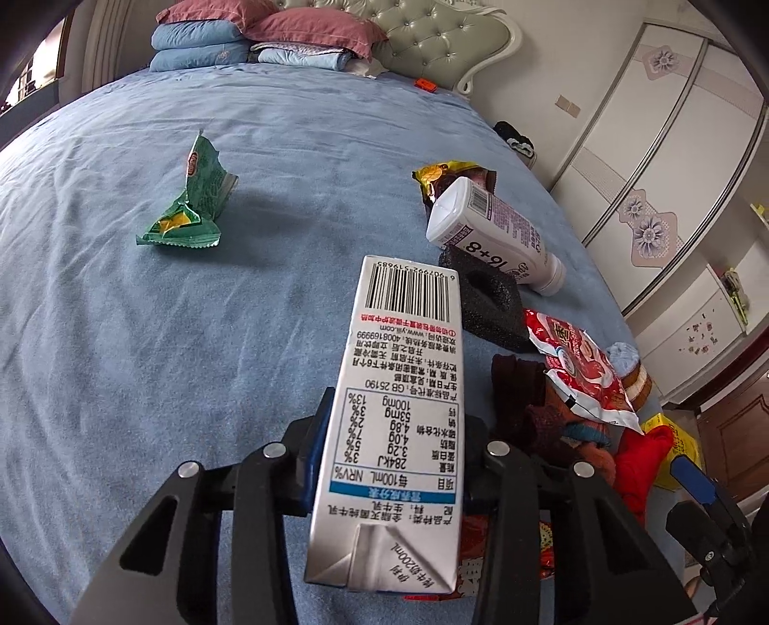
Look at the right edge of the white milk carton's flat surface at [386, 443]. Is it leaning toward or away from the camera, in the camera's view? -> Away.
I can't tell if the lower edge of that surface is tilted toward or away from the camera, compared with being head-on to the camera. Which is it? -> Toward.
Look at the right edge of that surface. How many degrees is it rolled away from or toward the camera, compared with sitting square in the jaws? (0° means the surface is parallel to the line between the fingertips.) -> 10° away.
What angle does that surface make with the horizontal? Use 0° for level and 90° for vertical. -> 6°.
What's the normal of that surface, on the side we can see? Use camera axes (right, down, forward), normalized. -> [0.18, -0.63, -0.76]
